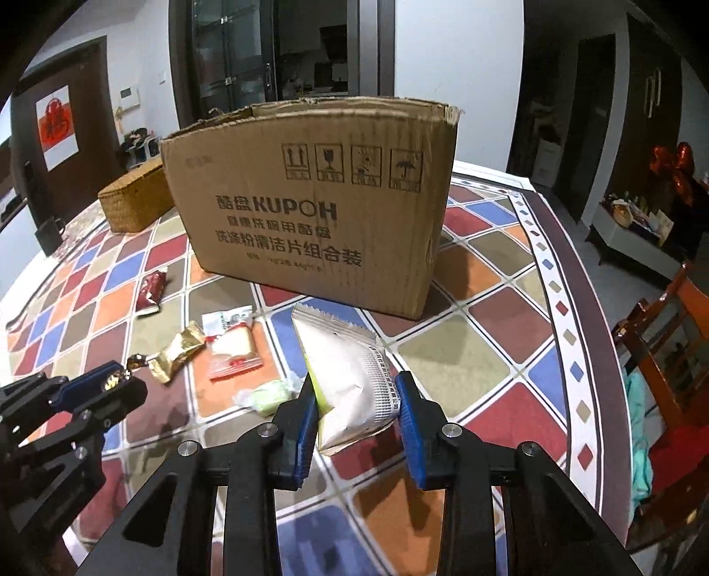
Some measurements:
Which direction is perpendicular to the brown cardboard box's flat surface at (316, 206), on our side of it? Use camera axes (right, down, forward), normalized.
[-0.33, 0.67, -0.67]

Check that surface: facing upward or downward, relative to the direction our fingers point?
Down

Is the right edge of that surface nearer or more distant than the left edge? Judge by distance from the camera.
Nearer

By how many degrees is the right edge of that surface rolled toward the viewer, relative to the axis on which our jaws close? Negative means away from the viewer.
18

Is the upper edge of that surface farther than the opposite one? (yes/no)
No

